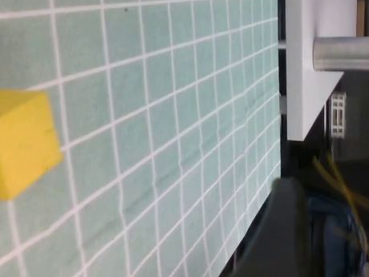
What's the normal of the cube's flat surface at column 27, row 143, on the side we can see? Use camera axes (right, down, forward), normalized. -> (0.90, 0.06, -0.44)
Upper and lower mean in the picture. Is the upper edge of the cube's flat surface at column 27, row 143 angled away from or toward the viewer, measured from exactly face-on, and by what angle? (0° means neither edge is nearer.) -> 6 deg toward the viewer
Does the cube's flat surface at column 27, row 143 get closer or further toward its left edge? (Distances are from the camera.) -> Closer
